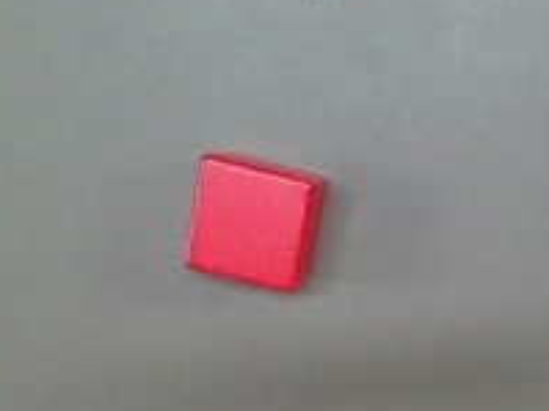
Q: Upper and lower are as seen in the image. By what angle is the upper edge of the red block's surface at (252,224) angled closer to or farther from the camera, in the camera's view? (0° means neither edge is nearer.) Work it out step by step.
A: Normal (right, down, forward): x=-0.12, y=0.07, z=-0.99
Result: 5 deg closer
